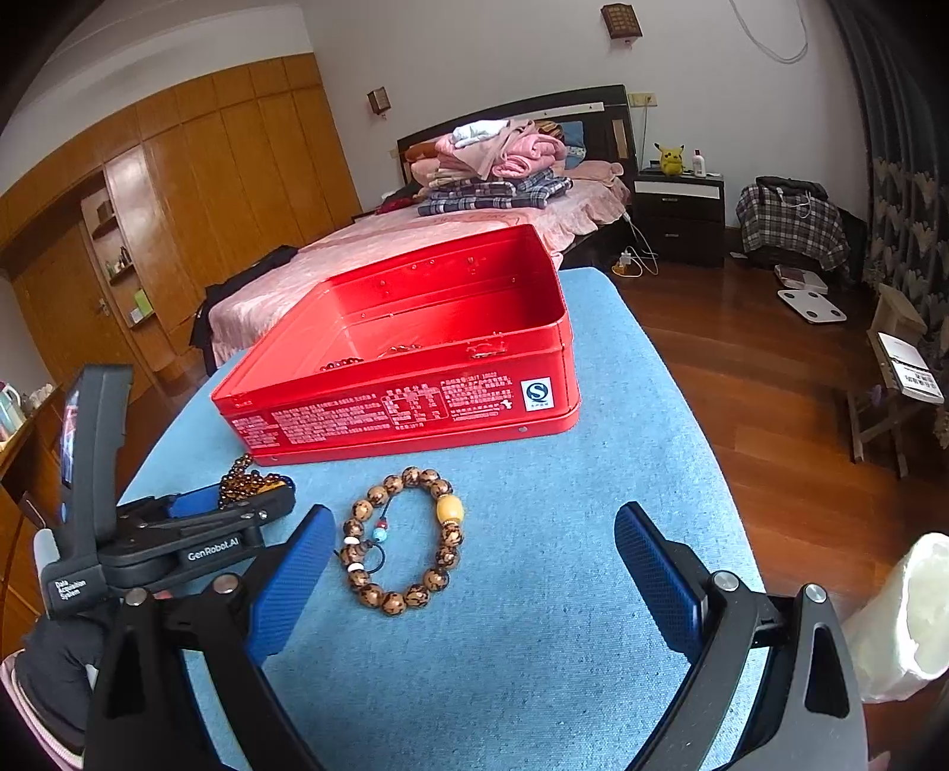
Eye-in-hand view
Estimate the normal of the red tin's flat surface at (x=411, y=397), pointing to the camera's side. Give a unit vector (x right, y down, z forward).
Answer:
x=-0.06, y=0.59, z=-0.80
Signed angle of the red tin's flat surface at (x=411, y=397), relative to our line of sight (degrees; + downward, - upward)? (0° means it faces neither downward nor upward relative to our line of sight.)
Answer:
39
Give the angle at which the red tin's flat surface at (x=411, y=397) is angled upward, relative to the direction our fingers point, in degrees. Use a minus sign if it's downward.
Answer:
-25
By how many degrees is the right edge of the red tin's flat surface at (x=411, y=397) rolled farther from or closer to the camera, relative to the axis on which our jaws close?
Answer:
4° closer
